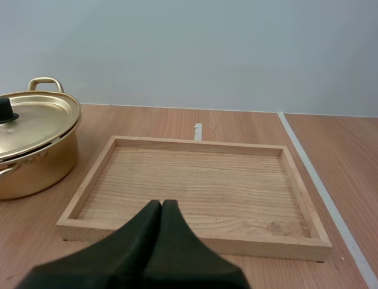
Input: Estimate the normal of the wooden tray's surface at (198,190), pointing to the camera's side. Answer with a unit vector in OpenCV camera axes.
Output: x=0.01, y=-0.81, z=-0.58
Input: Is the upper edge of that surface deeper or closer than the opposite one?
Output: deeper
